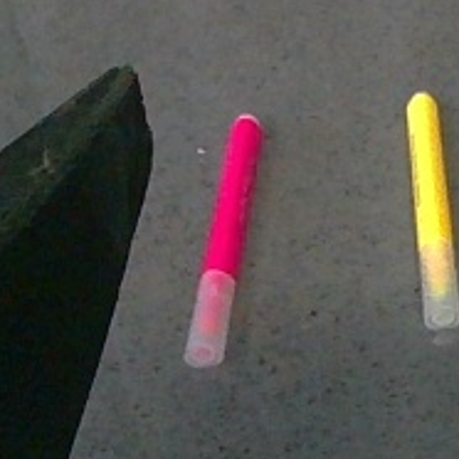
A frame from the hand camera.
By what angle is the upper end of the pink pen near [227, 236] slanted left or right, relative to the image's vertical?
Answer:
right by 11°
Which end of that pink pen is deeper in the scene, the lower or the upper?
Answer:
upper
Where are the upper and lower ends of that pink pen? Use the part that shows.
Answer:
[250, 115] and [202, 367]
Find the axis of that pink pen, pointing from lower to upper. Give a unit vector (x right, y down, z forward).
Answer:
x=0.13, y=-0.78, z=0.61
